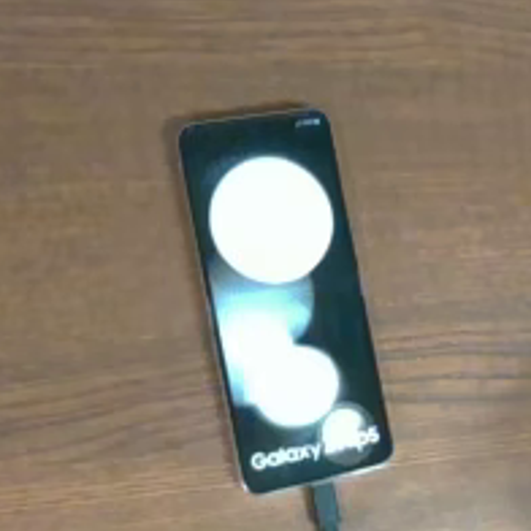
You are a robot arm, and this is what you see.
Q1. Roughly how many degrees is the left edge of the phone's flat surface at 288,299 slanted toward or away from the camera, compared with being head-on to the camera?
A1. toward the camera by 14°

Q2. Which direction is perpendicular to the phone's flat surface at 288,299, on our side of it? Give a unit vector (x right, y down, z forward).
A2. (0.21, -0.13, -0.97)

